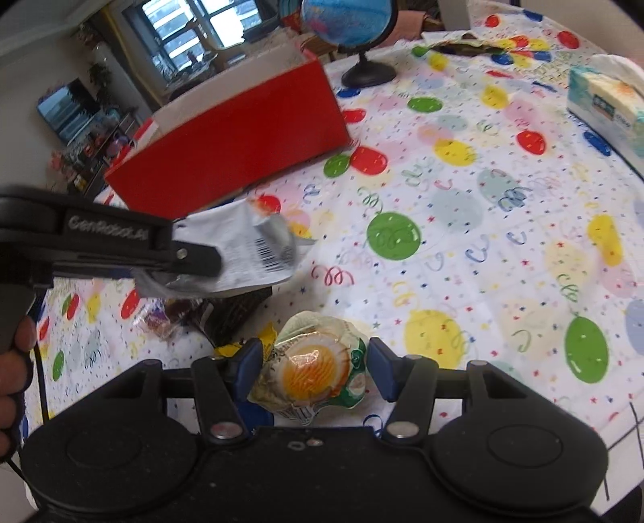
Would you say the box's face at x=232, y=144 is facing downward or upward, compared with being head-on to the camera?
Down.

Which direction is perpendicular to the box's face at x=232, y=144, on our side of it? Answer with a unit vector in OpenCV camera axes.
x=0.19, y=0.77, z=-0.61

